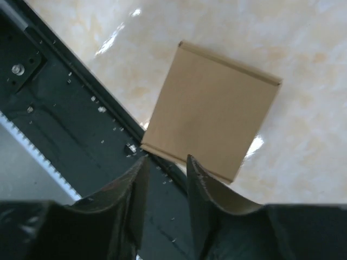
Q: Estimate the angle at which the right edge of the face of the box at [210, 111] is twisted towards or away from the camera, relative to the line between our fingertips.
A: Towards by 8 degrees.
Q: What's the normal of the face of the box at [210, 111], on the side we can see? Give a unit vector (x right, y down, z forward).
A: x=-0.13, y=0.14, z=-0.98
